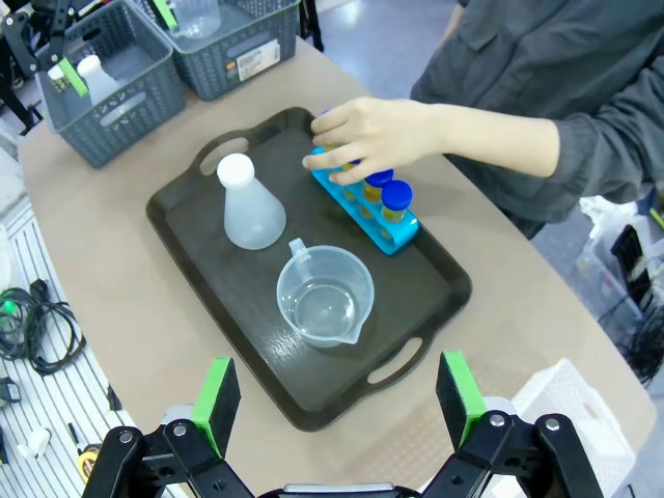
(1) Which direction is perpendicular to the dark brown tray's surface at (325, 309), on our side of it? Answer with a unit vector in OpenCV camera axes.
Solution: x=0.02, y=-0.36, z=-0.93
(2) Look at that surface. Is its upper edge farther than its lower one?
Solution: yes
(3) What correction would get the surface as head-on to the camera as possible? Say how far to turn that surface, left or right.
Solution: 0 deg
